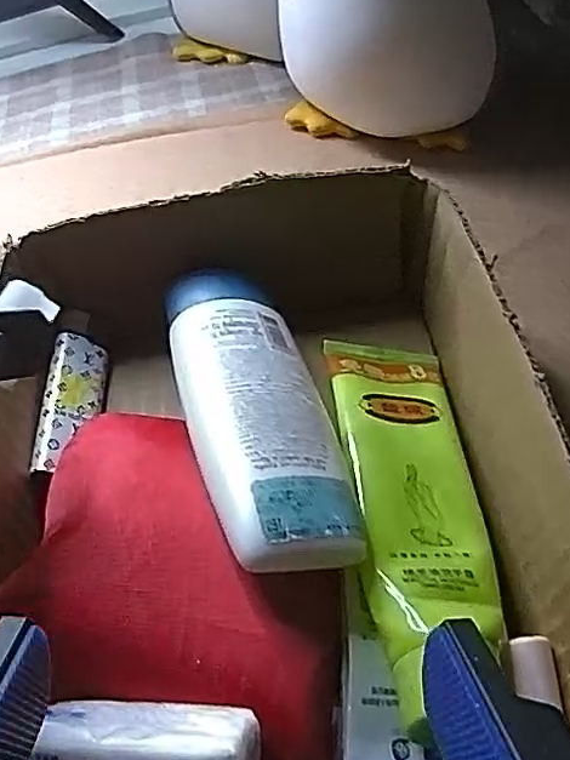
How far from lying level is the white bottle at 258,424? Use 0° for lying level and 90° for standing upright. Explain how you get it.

Ends: upper 208,268; lower 307,581
Axis, lower to upper (right, down, forward): [-0.24, -0.63, 0.74]
Up: [-0.09, -0.63, -0.77]
Result: 9°

